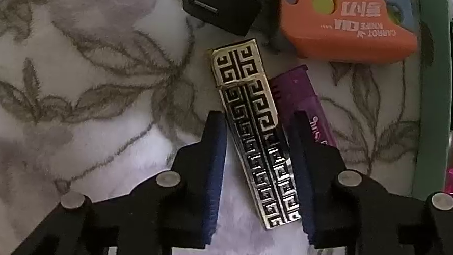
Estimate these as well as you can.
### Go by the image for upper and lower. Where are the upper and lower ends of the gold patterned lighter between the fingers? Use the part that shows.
234,43 and 282,225

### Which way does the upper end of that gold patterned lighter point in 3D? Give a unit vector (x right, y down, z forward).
(-0.25, -0.96, -0.12)

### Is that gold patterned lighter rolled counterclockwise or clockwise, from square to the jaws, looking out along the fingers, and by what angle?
16° counterclockwise

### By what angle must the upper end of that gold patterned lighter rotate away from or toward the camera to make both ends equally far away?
turn it 11° away from the camera

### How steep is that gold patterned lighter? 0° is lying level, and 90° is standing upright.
2°

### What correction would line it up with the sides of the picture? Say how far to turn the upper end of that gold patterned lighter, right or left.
turn it 15° right

